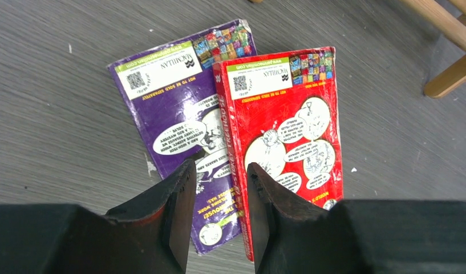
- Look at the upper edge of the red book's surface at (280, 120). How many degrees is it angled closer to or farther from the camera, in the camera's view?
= 5 degrees closer to the camera
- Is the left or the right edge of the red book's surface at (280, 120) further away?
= The right edge
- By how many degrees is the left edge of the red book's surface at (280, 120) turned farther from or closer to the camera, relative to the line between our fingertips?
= 27 degrees closer to the camera
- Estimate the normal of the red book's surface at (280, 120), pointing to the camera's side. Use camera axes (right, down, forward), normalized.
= x=0.48, y=0.12, z=-0.87
